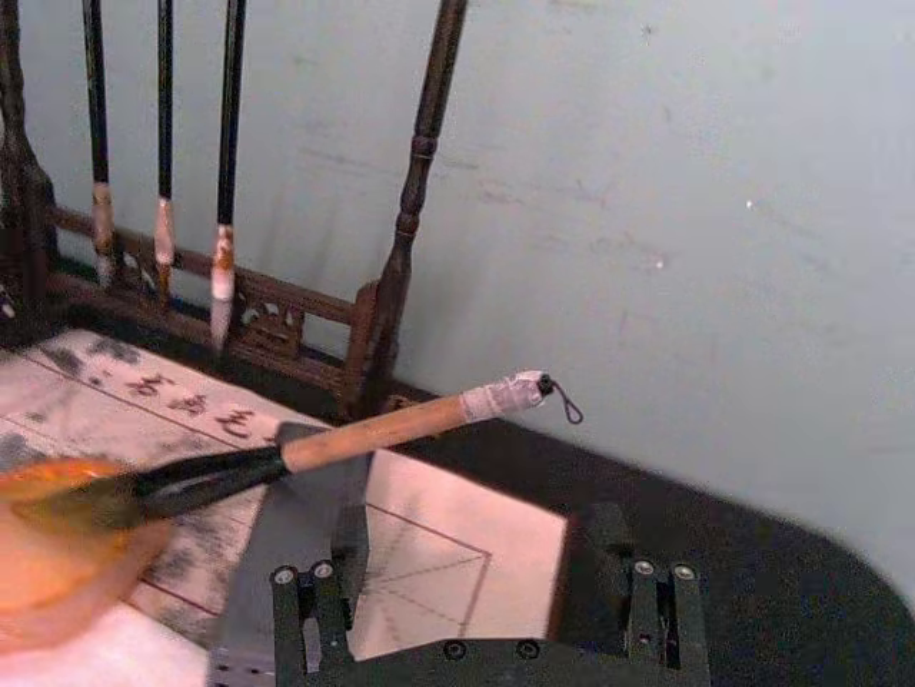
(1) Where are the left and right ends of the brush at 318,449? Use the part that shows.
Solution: 16,532 and 556,384
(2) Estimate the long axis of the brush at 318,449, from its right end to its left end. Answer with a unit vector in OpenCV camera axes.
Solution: [-0.93, 0.28, 0.22]
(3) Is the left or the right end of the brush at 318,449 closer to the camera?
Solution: Right.
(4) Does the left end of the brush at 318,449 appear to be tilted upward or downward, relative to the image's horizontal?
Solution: Down.
